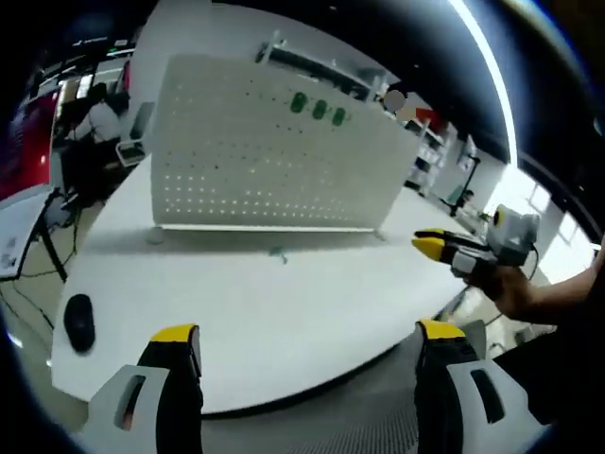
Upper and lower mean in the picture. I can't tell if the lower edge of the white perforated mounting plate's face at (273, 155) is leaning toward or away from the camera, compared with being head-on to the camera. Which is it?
Away.
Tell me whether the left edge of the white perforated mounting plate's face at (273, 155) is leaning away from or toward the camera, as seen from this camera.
Toward.
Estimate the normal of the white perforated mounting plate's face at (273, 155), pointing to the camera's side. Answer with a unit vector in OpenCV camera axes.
x=0.38, y=0.58, z=-0.72
